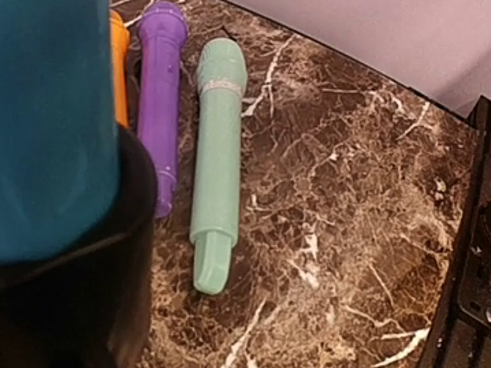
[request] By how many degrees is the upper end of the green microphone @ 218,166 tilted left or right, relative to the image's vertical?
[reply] right by 2°
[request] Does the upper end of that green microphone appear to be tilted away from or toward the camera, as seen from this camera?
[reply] away from the camera
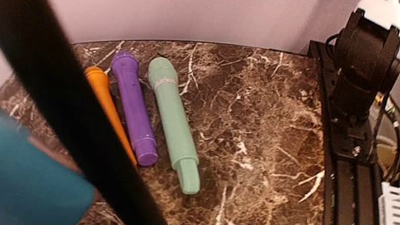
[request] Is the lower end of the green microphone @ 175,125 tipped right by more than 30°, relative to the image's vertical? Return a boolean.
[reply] false
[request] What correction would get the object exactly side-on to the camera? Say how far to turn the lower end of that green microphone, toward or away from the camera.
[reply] turn it away from the camera by 43°
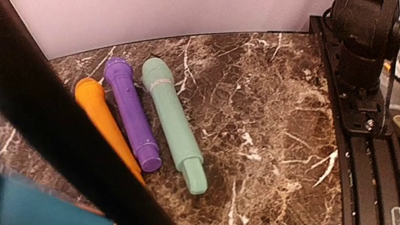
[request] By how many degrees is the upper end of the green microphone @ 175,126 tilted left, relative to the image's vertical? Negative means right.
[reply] 20
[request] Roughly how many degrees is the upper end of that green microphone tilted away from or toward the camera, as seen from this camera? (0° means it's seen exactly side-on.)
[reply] away from the camera by 44°
